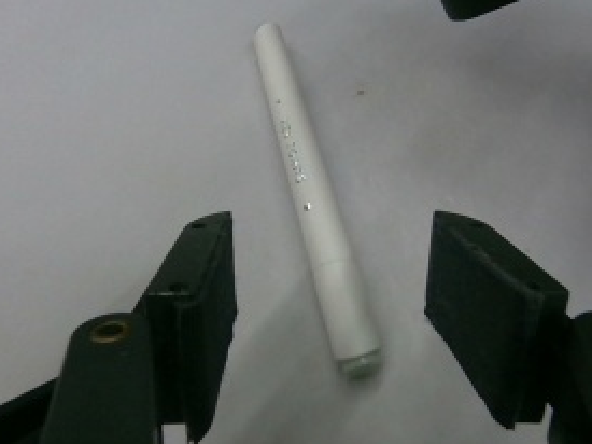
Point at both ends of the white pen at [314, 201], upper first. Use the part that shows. [261, 25] and [365, 375]
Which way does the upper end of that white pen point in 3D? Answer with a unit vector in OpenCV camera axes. x=-0.21, y=-0.80, z=0.56
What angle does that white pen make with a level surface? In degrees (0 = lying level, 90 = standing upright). 0°.
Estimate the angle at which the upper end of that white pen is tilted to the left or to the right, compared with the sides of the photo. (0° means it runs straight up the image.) 17° left.
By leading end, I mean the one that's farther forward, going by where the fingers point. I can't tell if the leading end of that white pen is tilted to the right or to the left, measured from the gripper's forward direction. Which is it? Left.
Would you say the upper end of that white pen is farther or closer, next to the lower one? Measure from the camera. Farther.
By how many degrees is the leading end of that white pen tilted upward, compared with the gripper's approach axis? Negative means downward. 37
